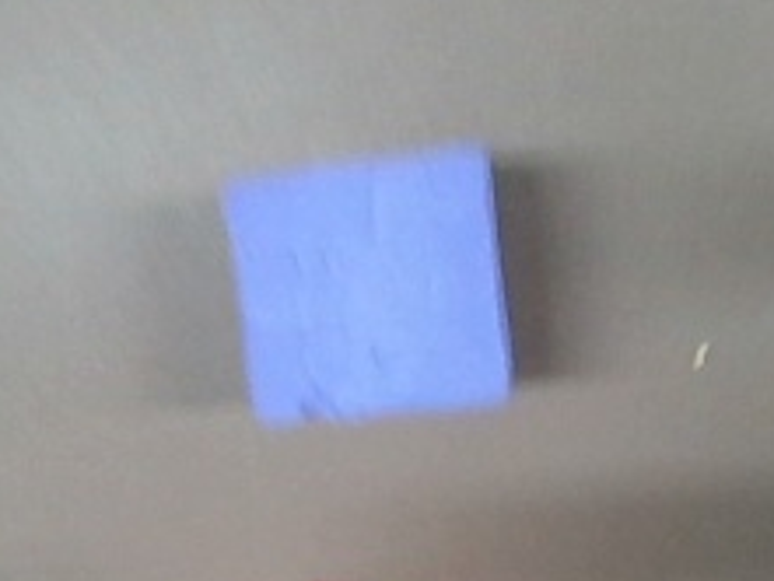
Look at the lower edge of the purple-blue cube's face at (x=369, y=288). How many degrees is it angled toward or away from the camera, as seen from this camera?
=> Away from the camera by 4 degrees.
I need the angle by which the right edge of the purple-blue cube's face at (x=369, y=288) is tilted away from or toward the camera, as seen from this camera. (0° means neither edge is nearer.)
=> Toward the camera by 6 degrees.
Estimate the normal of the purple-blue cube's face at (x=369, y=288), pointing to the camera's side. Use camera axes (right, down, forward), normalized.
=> x=-0.09, y=0.07, z=-0.99
